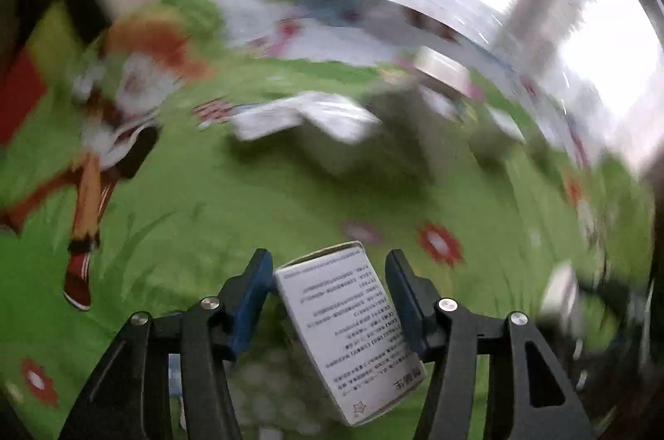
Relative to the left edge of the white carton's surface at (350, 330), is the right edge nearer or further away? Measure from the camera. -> further away
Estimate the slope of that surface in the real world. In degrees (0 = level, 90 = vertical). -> 7 degrees
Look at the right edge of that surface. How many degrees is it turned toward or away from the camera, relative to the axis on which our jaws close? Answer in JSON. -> {"direction": "away", "degrees": 15}
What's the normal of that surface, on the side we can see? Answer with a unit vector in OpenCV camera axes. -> [0.29, -0.53, -0.80]
